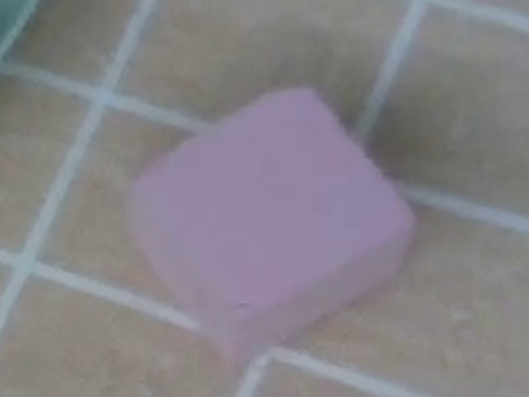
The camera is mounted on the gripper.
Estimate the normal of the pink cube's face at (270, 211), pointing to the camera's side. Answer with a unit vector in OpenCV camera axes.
[0.05, -0.34, -0.94]
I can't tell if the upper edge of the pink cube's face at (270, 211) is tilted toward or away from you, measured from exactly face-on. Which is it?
Away from me.
